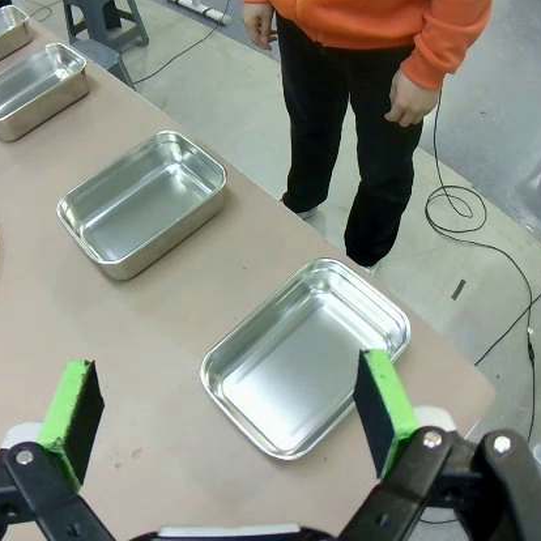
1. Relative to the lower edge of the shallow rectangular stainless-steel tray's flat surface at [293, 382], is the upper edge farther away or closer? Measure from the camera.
farther away
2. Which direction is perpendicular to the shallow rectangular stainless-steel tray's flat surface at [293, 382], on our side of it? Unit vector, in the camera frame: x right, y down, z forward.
(0.03, -0.49, -0.87)
